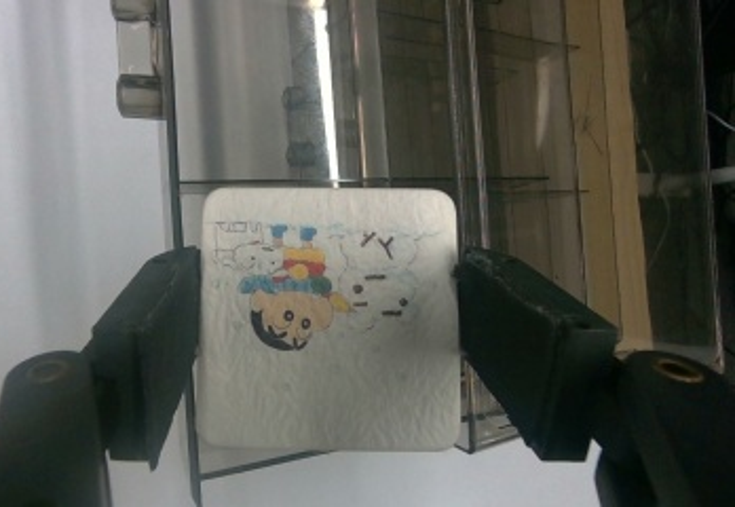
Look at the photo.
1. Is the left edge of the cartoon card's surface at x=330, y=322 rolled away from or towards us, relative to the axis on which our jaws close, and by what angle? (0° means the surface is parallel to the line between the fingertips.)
1° away from us
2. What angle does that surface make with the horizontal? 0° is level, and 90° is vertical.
23°
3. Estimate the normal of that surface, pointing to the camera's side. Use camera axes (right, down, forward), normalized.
[0.17, -0.10, -0.98]
